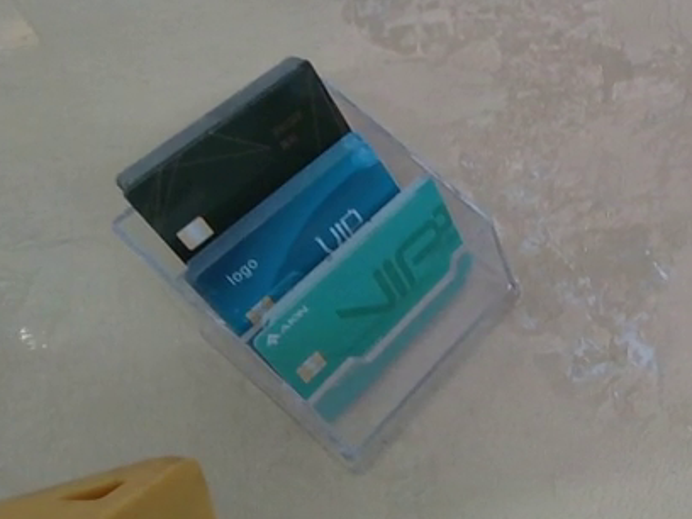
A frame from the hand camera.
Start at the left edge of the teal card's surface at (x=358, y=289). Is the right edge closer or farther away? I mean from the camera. farther away
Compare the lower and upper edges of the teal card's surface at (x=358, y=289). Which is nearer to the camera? upper
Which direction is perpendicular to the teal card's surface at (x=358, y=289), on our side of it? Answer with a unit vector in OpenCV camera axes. [0.53, 0.25, -0.81]
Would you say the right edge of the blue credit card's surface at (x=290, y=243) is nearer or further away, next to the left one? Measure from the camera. further away
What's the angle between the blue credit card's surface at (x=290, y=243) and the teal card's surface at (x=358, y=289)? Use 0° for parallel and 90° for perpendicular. 15°
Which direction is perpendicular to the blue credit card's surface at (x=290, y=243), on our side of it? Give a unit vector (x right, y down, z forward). [0.38, 0.05, -0.92]
